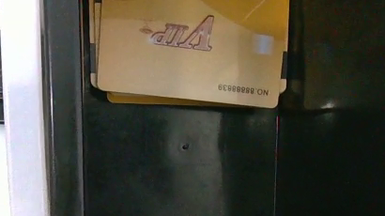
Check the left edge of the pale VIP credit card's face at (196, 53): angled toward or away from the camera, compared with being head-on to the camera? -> Toward the camera
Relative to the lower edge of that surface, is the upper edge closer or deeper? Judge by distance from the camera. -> Deeper
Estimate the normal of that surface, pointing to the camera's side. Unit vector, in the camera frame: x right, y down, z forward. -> (0.36, -0.09, -0.93)
